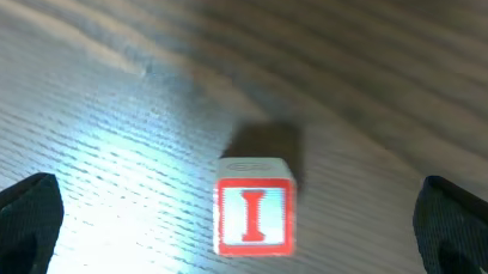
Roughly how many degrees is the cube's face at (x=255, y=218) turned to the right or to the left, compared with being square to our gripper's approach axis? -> Right by 2°
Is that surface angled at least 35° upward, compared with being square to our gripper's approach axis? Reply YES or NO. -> NO
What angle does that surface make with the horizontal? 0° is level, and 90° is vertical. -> 1°
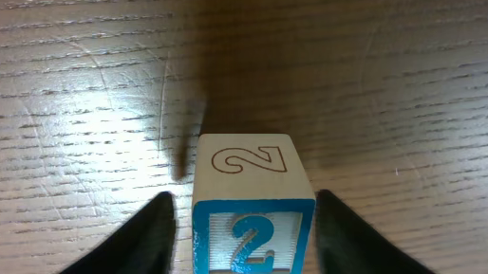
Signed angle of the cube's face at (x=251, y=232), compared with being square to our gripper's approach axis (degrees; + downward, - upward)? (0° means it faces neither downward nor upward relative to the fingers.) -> 1
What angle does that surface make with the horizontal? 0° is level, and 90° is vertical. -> 2°
